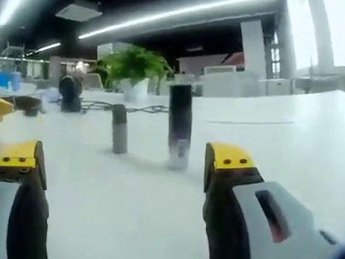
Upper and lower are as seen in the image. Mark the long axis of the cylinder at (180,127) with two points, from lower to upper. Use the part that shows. (179,169) and (179,84)
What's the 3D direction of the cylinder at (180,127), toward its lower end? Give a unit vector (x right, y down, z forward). [0.03, 0.96, 0.29]
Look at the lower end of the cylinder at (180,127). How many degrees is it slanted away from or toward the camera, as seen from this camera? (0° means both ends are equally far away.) Away from the camera by 17°
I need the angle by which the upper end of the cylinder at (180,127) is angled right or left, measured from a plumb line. Left by 3°
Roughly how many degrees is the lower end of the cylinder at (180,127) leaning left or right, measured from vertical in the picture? 0°
